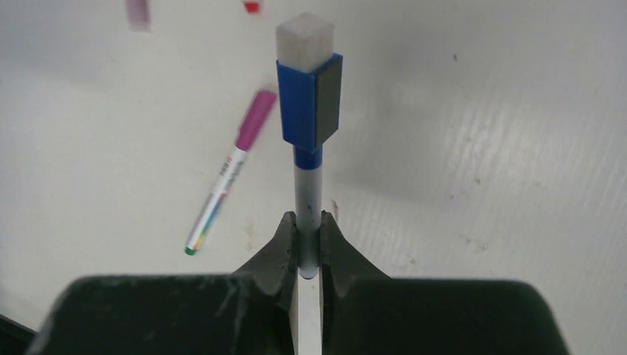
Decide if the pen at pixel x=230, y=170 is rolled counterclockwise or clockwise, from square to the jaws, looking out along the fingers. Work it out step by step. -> Ends: upper x=269, y=90; lower x=189, y=254
Axis, lower to upper (right, down, forward): [0.49, -0.79, -0.38]
Fingers: [0.00, -0.77, 0.64]
Result: CW
